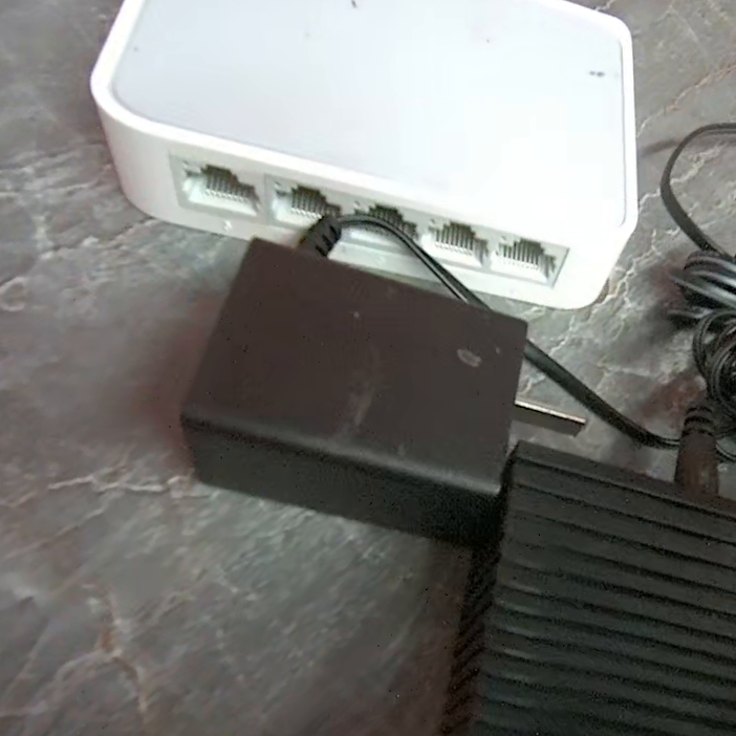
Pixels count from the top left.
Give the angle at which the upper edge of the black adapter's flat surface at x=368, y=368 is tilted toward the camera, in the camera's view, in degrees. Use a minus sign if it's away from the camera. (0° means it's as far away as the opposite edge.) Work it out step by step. Normal (right, down, forward): [0.04, -0.50, -0.87]
Result: -30
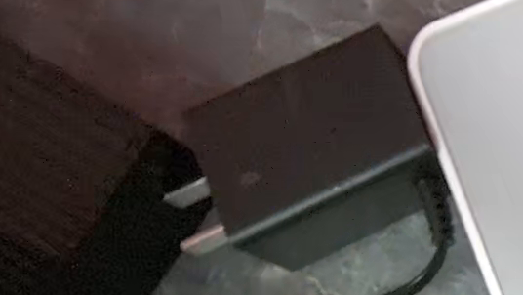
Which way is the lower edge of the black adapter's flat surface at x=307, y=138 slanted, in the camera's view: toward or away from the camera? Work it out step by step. Normal (right, down, forward): [-0.51, -0.36, -0.78]
Result: toward the camera
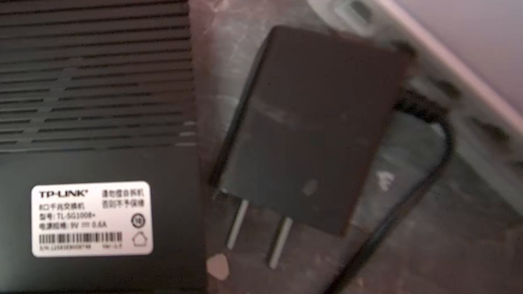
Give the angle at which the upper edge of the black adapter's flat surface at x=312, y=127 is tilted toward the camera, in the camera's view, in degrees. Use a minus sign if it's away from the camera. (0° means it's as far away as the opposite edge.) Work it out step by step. Normal (right, down, forward): [0.22, -0.09, -0.97]
Result: -9
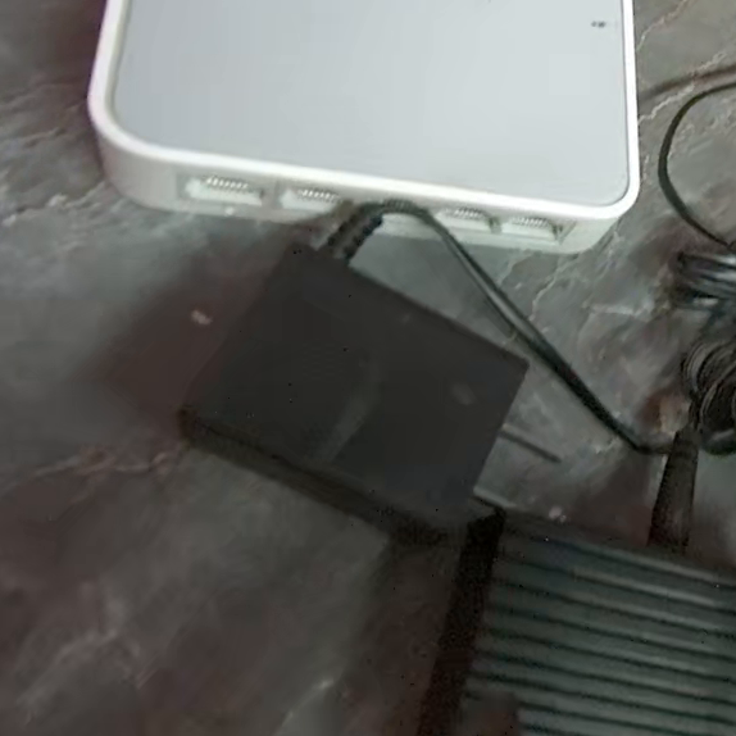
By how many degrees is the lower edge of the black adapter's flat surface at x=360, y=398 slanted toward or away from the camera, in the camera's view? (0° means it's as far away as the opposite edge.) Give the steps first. Normal (right, down, forward): [0.11, -0.24, -0.96]
Result: toward the camera by 12 degrees
